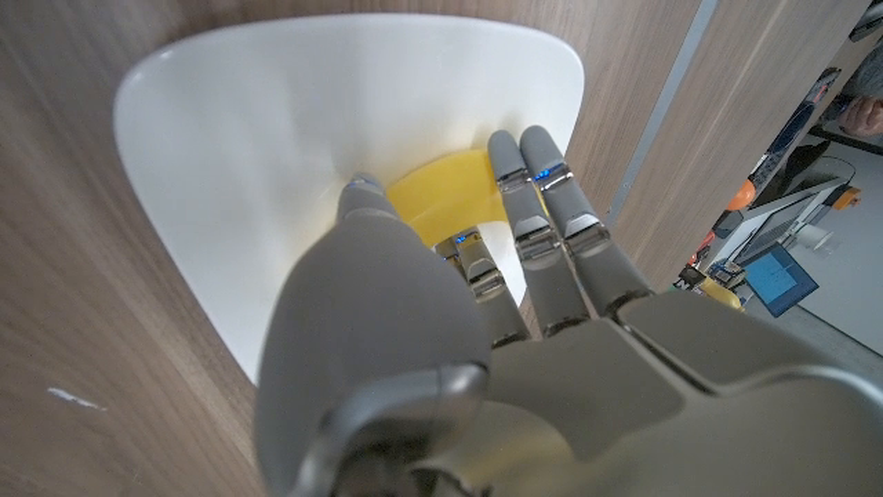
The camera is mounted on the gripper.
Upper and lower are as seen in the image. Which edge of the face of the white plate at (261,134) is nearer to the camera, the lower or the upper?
The upper edge.

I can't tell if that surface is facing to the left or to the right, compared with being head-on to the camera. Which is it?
To the right.

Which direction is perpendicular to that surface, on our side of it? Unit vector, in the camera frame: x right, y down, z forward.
(0.53, 0.66, -0.54)

